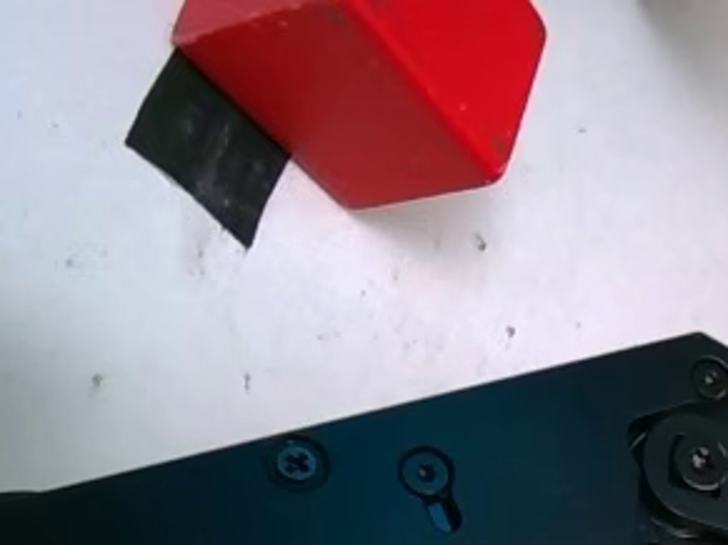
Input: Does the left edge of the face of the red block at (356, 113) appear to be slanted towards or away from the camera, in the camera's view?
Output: away
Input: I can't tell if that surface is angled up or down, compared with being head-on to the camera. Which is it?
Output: down
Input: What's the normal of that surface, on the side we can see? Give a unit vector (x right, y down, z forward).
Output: x=-0.32, y=0.83, z=-0.46
